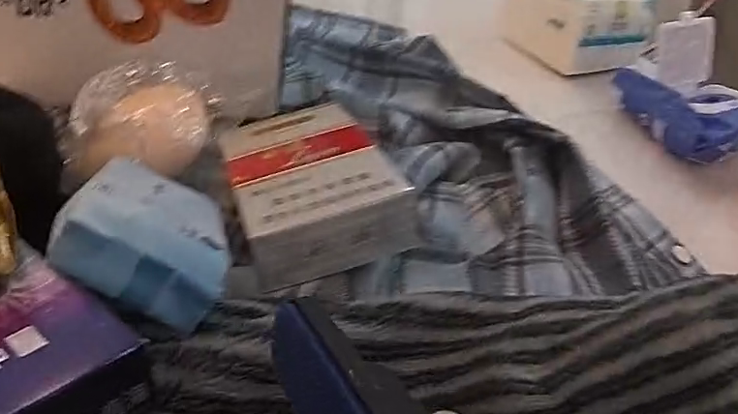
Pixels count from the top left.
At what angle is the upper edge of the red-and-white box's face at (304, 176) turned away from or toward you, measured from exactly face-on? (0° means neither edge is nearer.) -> Away by 60 deg.
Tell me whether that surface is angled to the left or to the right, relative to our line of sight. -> Left.
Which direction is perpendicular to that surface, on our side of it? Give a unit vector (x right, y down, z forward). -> x=-0.10, y=-0.83, z=-0.55
